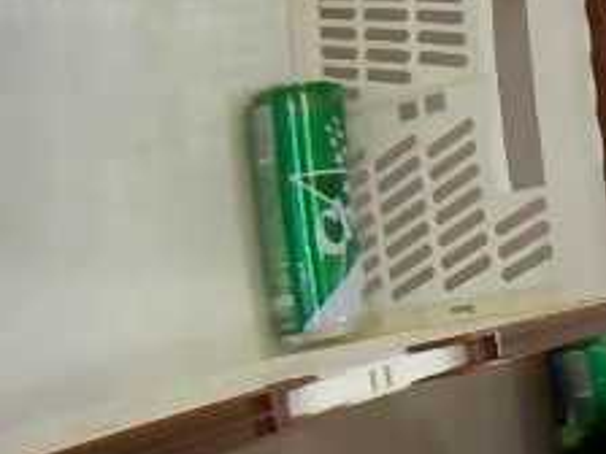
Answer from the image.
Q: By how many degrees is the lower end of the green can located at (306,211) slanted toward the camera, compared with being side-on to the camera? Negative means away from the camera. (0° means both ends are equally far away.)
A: 6
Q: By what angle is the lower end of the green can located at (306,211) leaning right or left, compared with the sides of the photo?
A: right by 7 degrees
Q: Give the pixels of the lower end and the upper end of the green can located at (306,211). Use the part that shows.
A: (324,339) and (293,84)
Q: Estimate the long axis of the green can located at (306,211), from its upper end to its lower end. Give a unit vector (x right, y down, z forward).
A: [0.15, 0.98, -0.09]
